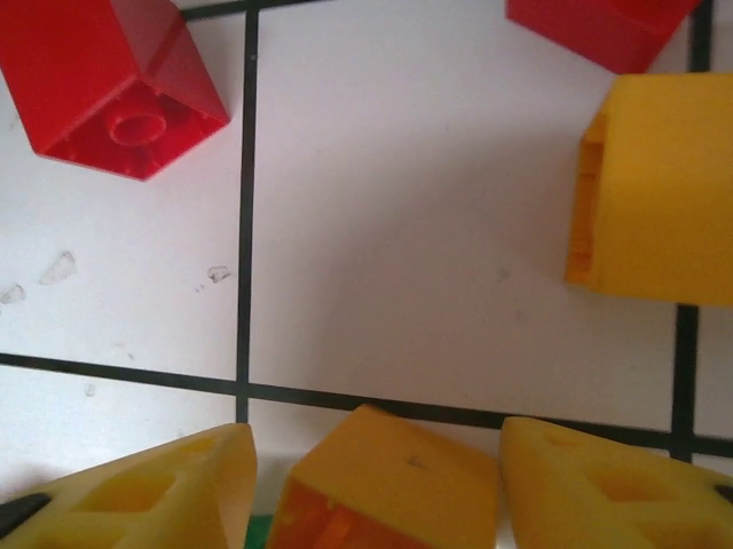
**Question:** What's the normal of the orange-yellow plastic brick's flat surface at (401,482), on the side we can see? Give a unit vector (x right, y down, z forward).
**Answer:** [0.24, -0.97, -0.10]

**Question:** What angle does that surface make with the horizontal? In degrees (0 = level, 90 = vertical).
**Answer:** 89 deg

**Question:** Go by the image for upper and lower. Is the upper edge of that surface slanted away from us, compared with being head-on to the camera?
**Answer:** yes

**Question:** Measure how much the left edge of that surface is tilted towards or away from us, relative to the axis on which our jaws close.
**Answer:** 15 deg towards

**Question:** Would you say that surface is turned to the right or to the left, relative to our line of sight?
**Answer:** right

